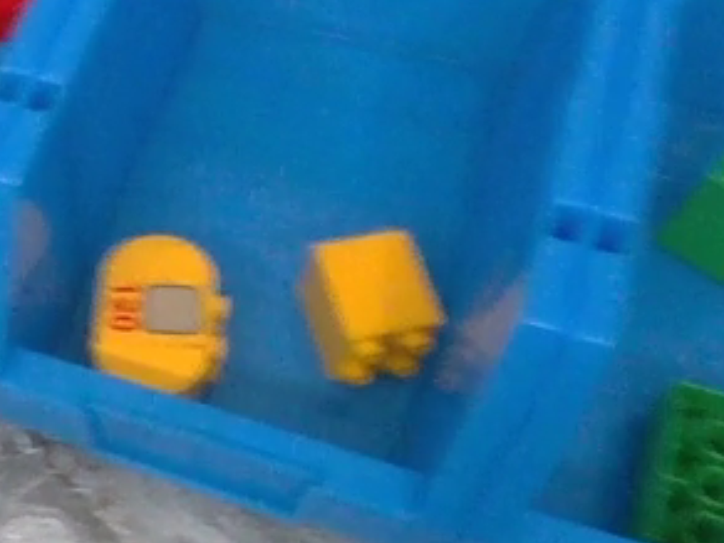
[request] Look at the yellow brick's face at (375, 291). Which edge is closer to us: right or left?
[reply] Left
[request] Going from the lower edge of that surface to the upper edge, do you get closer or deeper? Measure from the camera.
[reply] Deeper
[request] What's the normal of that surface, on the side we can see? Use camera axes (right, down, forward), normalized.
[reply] (0.16, -0.51, -0.84)
